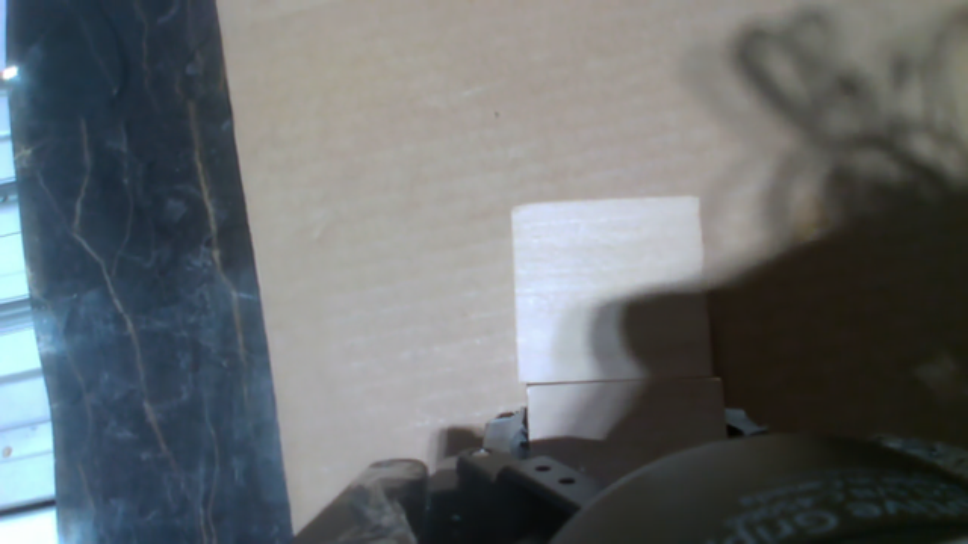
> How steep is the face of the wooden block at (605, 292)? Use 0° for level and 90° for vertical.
1°
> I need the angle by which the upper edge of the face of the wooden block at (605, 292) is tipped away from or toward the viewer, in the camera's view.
away from the viewer by 5°
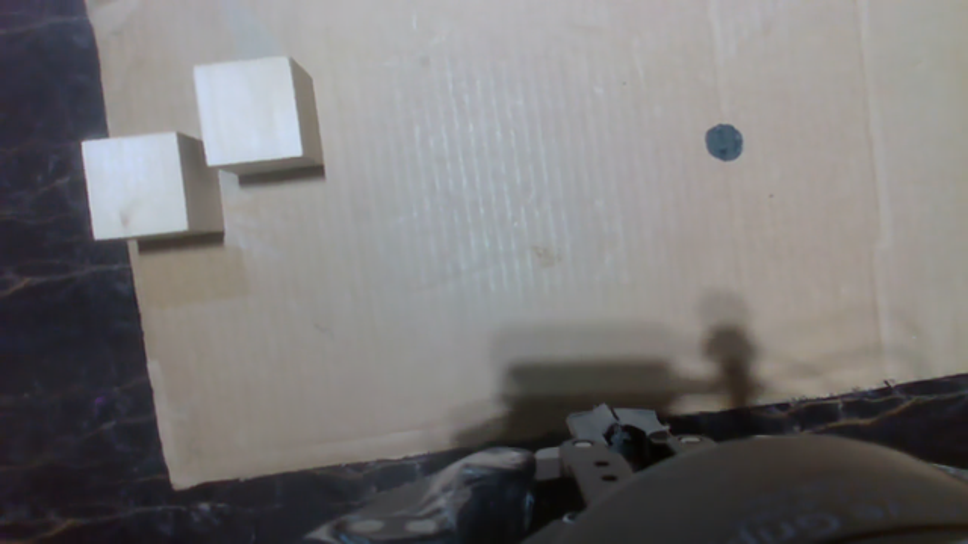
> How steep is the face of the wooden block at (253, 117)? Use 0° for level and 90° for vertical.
1°
